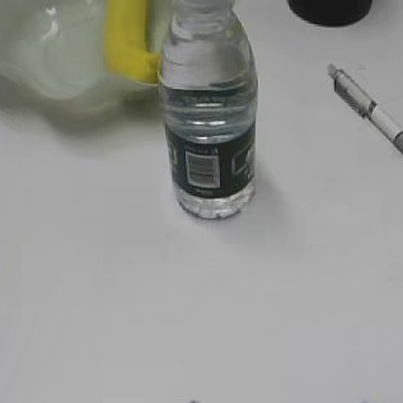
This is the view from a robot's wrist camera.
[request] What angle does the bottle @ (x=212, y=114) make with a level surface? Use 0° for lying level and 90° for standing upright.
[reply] 83°
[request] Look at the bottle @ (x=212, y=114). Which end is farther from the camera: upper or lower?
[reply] Lower
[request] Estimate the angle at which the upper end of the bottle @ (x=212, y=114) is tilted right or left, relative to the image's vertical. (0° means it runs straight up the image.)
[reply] Left by 1°
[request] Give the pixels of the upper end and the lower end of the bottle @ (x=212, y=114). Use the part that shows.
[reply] (x=209, y=0) and (x=214, y=218)
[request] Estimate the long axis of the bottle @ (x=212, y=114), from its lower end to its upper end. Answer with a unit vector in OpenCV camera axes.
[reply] [-0.03, -0.72, -0.69]
